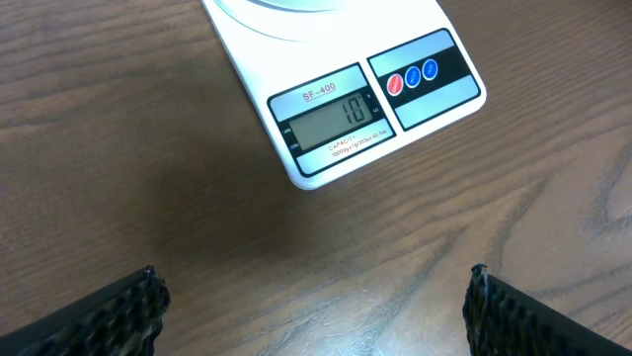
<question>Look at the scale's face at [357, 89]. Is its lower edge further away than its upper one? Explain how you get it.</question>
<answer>Normal (right, down, forward): [0.14, -0.17, -0.98]
Result: no</answer>
